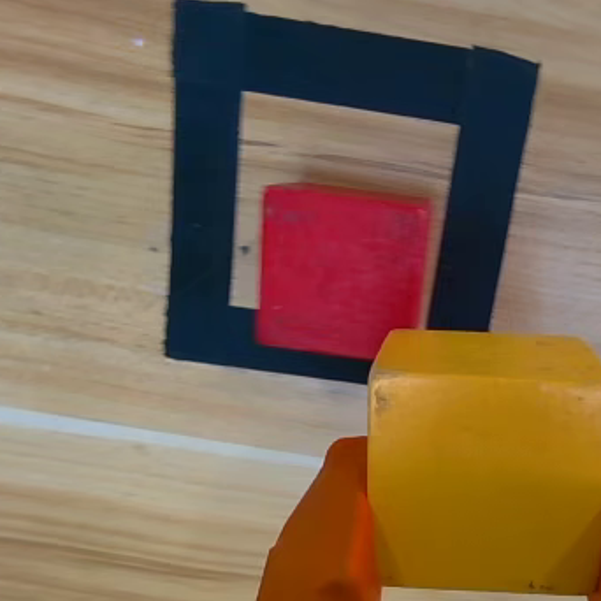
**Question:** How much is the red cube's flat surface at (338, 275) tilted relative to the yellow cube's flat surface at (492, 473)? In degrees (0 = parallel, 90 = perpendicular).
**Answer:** 7 degrees.

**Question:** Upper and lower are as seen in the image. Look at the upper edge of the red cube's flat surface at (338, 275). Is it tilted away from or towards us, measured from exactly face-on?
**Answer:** Towards.

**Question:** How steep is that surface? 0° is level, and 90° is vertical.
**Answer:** 7 degrees.

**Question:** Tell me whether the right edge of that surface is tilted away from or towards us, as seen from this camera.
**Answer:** Towards.

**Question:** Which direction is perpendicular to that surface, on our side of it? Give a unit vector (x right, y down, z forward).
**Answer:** [-0.19, 0.29, -0.94]

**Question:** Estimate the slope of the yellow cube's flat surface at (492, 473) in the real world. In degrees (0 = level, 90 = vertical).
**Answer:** 1 degree.

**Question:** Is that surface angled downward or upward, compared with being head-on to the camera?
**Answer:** Down.

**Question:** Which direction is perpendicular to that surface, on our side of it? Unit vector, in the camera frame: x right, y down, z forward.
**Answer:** [-0.22, 0.16, -0.96]

